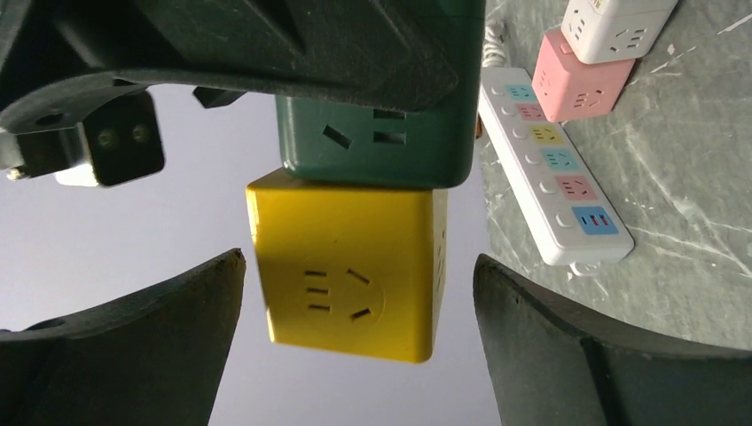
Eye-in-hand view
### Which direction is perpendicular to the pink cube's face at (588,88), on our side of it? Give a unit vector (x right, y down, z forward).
(0.10, 0.82, -0.57)

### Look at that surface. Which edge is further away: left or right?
The right edge

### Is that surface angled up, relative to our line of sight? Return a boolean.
False

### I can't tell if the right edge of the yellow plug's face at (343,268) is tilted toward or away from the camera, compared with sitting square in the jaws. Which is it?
Toward the camera

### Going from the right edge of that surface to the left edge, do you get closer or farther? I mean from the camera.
Farther

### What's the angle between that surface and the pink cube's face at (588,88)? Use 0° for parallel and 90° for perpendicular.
40°

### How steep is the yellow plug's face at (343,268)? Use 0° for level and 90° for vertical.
71°

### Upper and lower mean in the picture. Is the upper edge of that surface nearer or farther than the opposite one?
Nearer

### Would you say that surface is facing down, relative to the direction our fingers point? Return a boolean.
False

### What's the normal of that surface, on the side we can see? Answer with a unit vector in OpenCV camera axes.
(-0.24, 0.33, -0.91)

